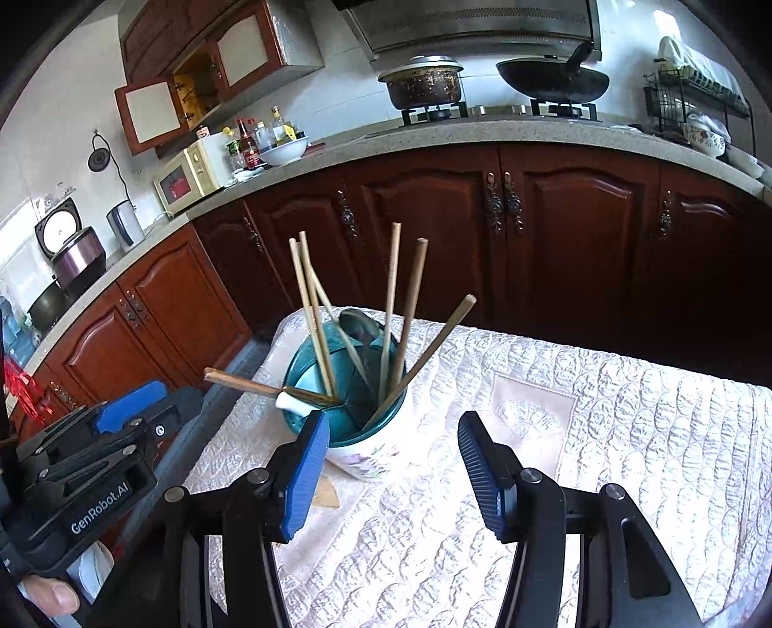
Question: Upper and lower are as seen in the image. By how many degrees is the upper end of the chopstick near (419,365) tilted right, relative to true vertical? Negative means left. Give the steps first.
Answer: Ends: upper (473,296); lower (362,432)
Axis, lower to upper (right, down, forward): x=0.39, y=-0.69, z=-0.61
Up: x=-0.25, y=-0.78, z=-0.57
Result: 36

